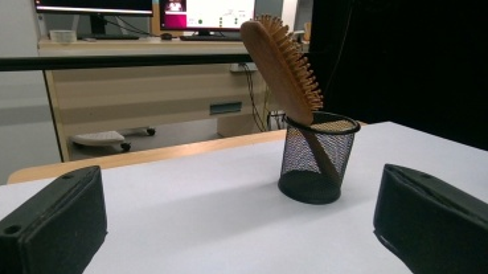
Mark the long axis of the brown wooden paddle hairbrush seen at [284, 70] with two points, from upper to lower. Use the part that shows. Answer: [256, 14] and [311, 123]
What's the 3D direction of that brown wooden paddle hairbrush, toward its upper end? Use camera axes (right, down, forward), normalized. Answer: [-0.50, -0.78, -0.38]
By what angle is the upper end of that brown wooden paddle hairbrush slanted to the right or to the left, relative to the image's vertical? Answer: left by 27 deg
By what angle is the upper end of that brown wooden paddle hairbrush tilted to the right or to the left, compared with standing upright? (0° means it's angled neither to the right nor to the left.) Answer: left by 33 deg
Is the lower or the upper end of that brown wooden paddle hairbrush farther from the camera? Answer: lower
